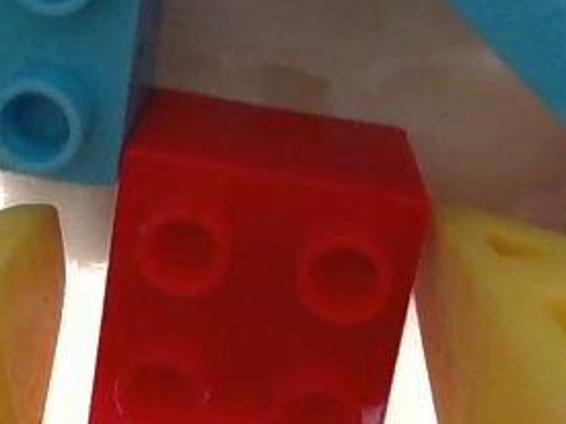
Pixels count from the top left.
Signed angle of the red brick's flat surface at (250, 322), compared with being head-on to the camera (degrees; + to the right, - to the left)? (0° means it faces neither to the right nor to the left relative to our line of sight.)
-2
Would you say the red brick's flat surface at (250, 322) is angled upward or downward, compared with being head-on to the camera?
downward
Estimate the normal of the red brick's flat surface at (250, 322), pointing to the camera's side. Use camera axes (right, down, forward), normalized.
x=0.00, y=0.47, z=-0.88
